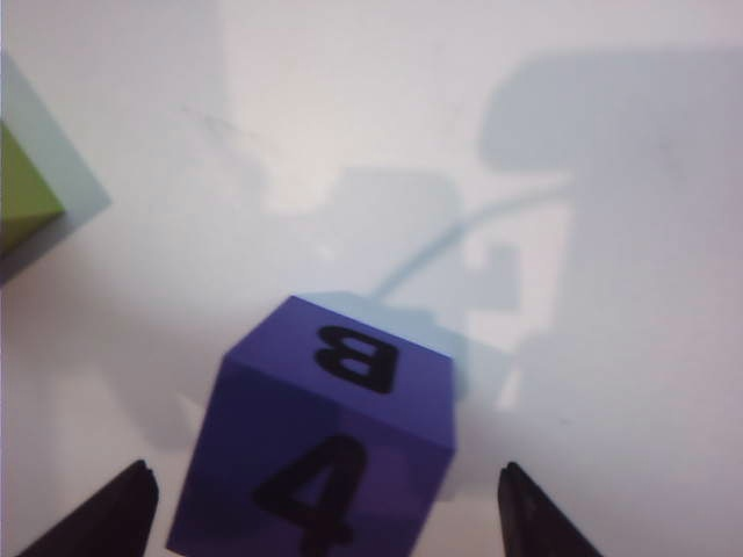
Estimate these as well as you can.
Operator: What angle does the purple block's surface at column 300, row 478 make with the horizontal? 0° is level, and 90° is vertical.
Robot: 4°
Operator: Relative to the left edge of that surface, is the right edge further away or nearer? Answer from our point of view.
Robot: nearer
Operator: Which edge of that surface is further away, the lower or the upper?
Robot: lower
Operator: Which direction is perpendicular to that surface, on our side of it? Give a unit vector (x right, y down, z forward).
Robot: x=-0.15, y=0.16, z=-0.98
